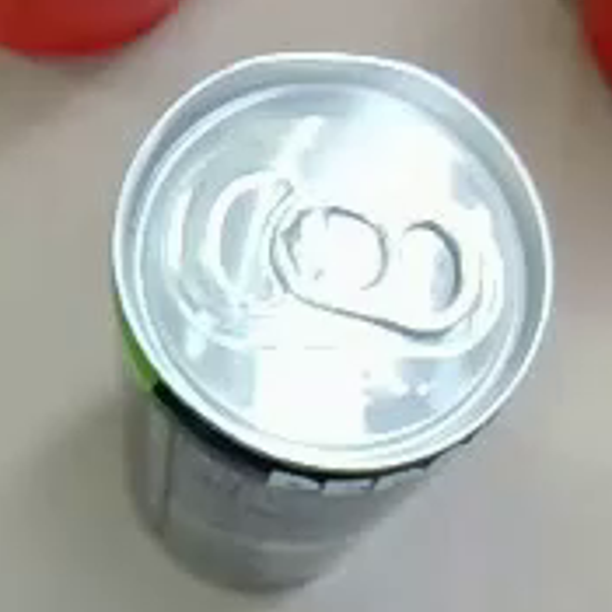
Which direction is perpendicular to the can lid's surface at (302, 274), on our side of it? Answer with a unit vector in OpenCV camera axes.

(0.13, -0.24, -0.96)

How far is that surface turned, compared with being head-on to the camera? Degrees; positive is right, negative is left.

7

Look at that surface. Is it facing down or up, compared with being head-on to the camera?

Up.

